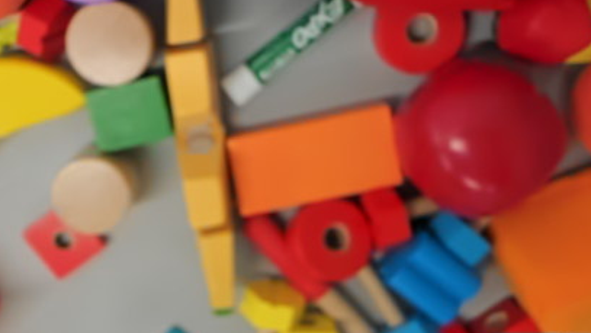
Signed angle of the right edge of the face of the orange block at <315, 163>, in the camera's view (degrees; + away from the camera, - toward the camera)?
6

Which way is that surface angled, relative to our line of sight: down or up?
Down

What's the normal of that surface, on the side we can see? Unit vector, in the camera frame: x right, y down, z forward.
(0.08, 0.21, -0.97)

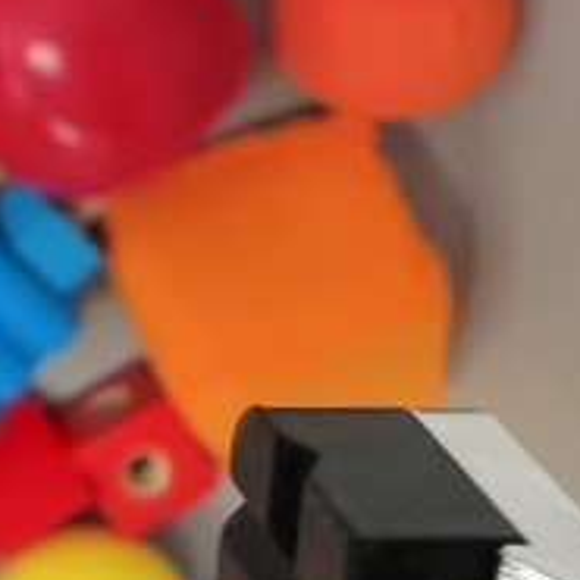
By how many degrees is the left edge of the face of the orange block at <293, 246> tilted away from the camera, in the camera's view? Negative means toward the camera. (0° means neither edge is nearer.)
-12

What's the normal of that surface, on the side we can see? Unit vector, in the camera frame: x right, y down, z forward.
(0.20, -0.21, -0.96)

